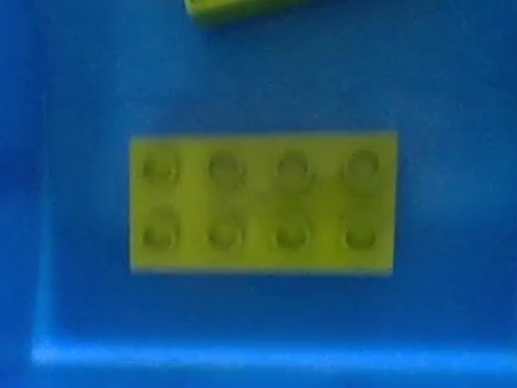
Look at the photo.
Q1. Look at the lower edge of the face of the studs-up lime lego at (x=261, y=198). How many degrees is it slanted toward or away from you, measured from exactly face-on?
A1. 3° toward me

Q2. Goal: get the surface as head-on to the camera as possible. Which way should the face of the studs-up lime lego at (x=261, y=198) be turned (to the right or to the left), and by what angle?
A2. Turn it 1° to the right

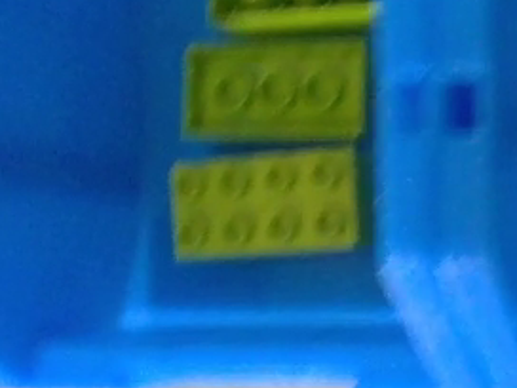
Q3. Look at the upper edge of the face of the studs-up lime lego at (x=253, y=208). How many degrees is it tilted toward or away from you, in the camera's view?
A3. 3° away from me

